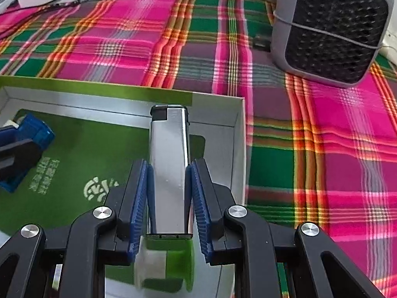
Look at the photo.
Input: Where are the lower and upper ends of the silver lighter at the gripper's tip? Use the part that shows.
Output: 169,235 and 169,105
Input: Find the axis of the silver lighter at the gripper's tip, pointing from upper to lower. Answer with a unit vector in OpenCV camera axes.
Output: x=0.06, y=0.92, z=-0.38
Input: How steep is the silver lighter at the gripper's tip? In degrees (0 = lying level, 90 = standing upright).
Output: 8 degrees
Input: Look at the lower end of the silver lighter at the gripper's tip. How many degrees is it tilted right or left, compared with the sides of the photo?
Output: 0 degrees
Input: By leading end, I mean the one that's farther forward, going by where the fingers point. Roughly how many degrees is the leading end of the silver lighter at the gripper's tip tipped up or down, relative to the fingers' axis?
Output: Up by 42 degrees
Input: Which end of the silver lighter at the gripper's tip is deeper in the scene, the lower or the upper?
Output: Upper
